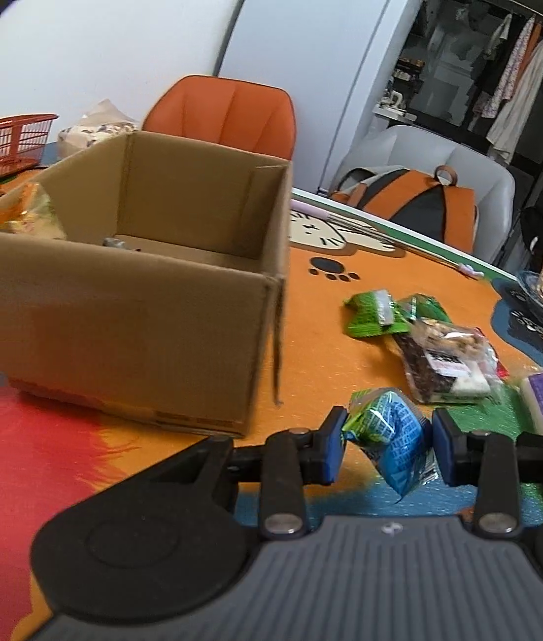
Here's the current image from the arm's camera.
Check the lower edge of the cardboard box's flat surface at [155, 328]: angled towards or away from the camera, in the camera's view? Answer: Away from the camera
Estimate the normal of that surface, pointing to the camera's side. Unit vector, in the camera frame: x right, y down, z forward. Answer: (-0.06, 0.59, -0.81)
